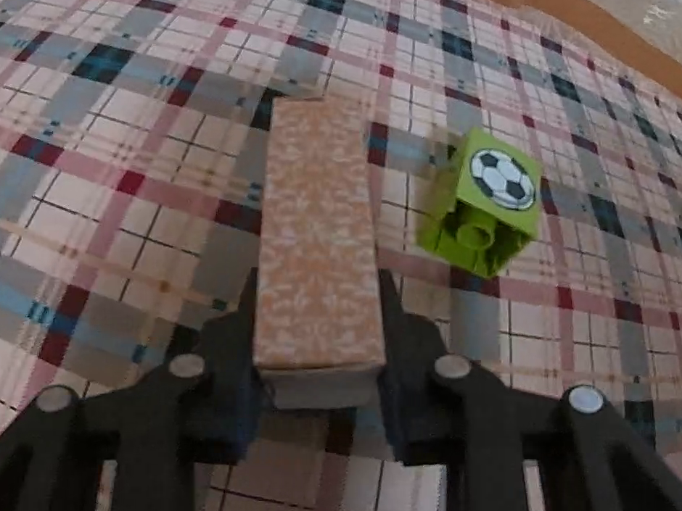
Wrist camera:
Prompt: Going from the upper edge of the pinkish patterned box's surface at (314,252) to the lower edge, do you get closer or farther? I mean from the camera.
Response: closer

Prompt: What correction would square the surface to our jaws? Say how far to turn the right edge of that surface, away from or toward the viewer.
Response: turn it 2° away from the viewer

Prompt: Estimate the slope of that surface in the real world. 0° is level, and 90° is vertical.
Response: 14°

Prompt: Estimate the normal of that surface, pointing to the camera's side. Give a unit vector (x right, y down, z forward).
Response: (0.03, -0.48, -0.88)

